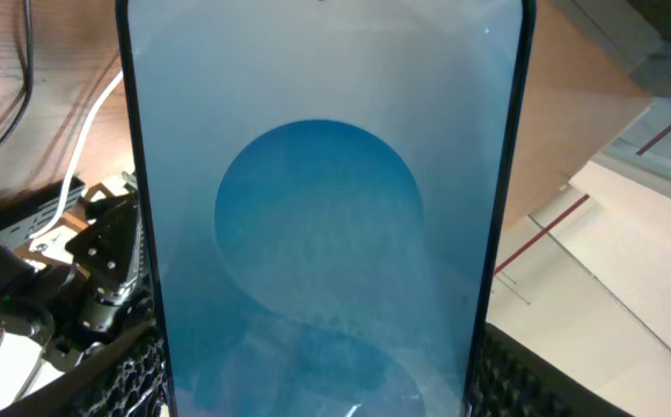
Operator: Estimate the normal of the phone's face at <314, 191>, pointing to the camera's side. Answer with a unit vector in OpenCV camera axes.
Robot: [0.03, 0.28, -0.96]
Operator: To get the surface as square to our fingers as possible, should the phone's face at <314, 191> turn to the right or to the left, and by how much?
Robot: 0 degrees.
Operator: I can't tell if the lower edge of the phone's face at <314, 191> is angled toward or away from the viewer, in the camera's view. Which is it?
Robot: Away.
